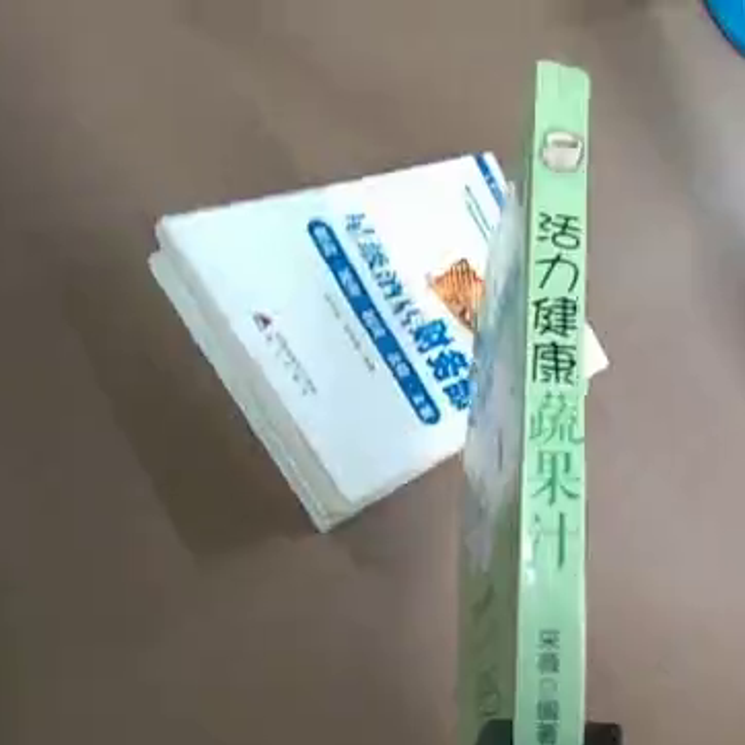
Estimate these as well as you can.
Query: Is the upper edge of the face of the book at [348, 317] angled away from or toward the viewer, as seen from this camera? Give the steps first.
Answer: Normal (right, down, forward): (0.39, -0.39, -0.83)
Result: away
